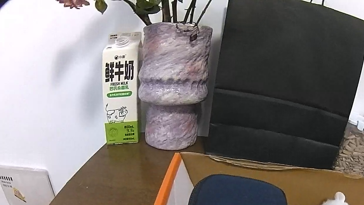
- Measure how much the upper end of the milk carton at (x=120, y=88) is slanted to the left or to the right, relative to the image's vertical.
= 0°.
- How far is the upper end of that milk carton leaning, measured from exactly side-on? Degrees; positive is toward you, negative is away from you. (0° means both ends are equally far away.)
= 8
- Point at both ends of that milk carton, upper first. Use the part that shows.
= (x=123, y=32) and (x=122, y=144)
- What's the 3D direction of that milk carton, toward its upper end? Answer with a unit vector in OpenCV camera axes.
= (0.04, -0.98, -0.20)
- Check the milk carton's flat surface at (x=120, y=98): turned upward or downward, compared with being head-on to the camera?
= Down.
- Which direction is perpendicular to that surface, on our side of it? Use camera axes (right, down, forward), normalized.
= (0.05, 0.21, -0.98)
